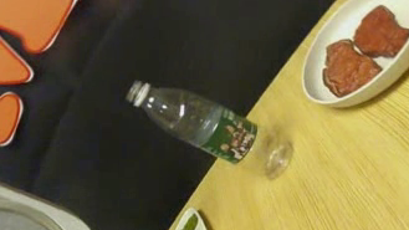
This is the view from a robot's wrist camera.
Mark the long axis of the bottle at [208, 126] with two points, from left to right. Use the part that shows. [128, 90] and [287, 164]
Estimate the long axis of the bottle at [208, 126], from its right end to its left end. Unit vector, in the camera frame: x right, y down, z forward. x=-0.86, y=-0.47, z=-0.19
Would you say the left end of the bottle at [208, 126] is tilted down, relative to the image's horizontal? No.
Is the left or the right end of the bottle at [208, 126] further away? Right.
